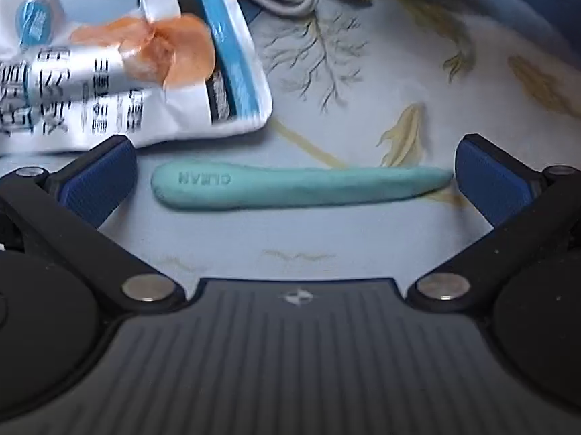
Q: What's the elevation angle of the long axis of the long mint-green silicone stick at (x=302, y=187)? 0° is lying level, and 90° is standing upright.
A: 1 degree.
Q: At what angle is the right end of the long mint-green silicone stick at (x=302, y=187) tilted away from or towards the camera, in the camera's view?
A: 8 degrees away from the camera.
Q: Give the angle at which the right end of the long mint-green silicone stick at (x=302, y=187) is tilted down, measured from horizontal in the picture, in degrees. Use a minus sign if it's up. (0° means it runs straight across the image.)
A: -1
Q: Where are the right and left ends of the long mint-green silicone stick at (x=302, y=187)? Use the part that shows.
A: (x=452, y=179) and (x=151, y=185)
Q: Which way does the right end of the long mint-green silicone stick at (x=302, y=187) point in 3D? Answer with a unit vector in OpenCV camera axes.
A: x=0.99, y=-0.02, z=0.10
